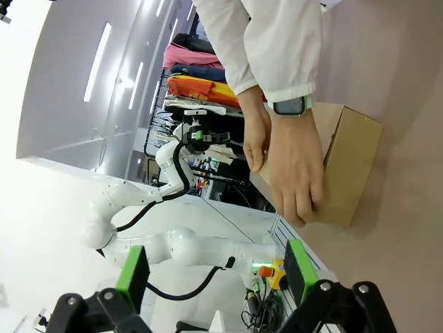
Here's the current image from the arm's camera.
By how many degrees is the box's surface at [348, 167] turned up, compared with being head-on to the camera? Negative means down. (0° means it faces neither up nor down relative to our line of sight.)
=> -21
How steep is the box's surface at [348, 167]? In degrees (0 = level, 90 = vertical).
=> 88°.
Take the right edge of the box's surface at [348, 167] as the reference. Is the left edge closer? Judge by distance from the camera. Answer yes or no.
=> Yes.
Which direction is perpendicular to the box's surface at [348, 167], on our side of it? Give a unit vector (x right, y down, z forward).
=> x=0.11, y=0.29, z=-0.95
